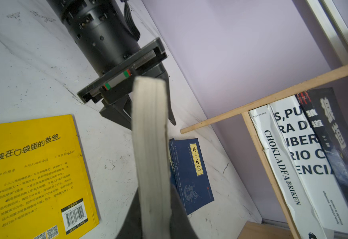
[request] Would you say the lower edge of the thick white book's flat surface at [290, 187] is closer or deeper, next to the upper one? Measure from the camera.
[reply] deeper
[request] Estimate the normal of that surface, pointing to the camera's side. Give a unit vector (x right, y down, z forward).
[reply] (-0.64, 0.08, -0.77)
